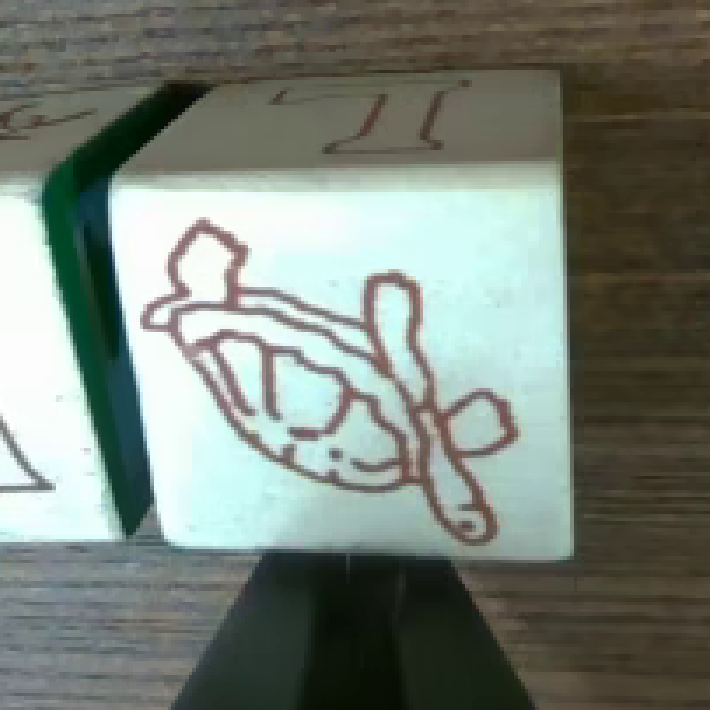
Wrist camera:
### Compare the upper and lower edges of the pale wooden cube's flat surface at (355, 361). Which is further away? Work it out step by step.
Normal (right, down, forward): (-0.14, 0.47, -0.87)
Result: the lower edge

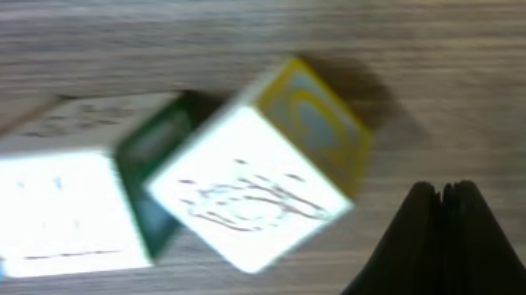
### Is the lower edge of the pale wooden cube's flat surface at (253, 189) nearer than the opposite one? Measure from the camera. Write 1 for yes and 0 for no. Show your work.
Normal (right, down, forward): (-0.30, 0.48, -0.82)
Result: 0

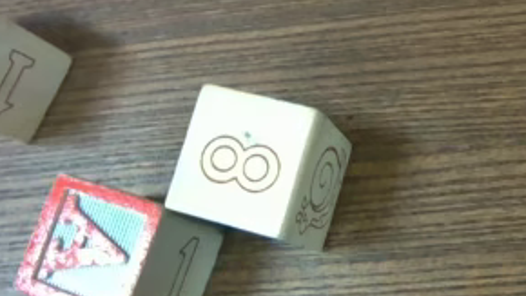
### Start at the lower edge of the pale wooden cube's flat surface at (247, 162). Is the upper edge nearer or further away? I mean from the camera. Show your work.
Normal (right, down, forward): (-0.38, -0.26, -0.89)
Result: further away

